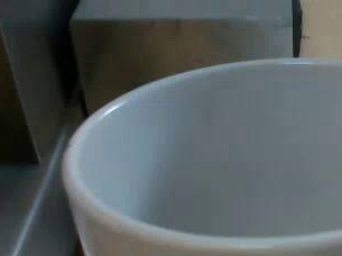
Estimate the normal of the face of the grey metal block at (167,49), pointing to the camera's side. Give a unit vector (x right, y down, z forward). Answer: [-0.11, 0.46, -0.88]
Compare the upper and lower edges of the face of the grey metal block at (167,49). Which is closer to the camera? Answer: The upper edge
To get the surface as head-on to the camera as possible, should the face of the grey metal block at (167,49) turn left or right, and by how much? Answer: Turn it right by 7°
